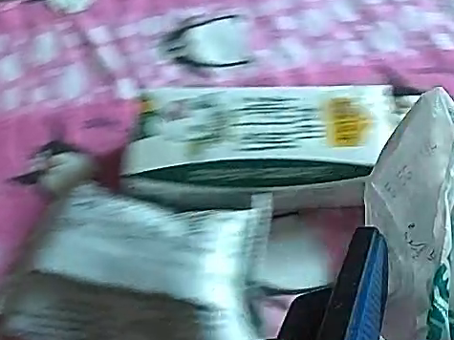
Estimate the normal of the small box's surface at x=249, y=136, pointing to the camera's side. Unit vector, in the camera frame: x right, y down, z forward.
(-0.09, -0.50, -0.86)
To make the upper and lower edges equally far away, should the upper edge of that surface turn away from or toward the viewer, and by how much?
turn it toward the viewer by 33 deg
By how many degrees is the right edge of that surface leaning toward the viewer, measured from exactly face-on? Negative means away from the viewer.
4
